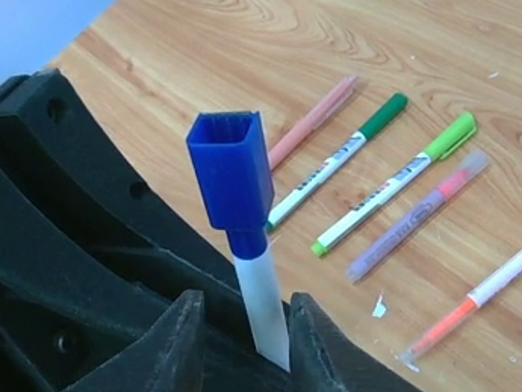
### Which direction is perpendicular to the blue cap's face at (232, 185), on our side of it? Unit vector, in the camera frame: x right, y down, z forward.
[-0.08, 0.62, -0.78]

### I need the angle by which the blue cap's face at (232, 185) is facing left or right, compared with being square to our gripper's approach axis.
left by 5 degrees

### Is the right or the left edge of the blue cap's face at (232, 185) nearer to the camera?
right

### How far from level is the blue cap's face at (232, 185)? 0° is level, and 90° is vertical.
72 degrees

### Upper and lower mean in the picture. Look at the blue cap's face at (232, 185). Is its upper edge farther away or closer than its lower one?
closer

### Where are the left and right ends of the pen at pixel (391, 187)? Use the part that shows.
(314, 252) and (475, 118)

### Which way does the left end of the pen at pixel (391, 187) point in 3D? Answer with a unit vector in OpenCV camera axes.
[-0.77, 0.63, -0.07]

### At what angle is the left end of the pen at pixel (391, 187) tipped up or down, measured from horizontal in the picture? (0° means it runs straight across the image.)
down by 40 degrees

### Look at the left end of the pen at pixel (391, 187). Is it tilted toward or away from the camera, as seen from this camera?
toward

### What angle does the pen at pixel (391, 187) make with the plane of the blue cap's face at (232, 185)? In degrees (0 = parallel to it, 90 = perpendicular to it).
31 degrees

